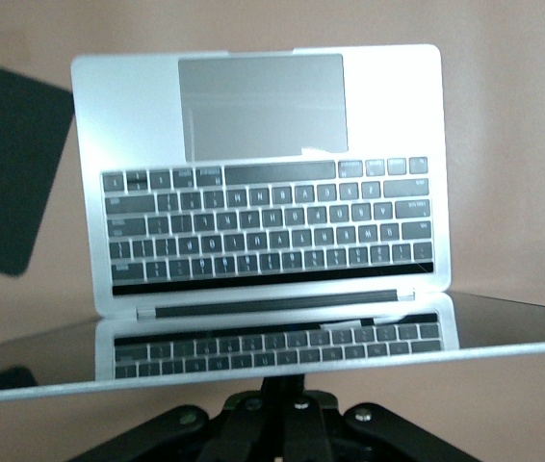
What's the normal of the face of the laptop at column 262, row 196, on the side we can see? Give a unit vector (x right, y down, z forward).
x=-0.04, y=0.04, z=-1.00

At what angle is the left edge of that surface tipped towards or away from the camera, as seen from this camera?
Away from the camera by 4°

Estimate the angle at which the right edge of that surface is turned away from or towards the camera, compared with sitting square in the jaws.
Away from the camera by 4°

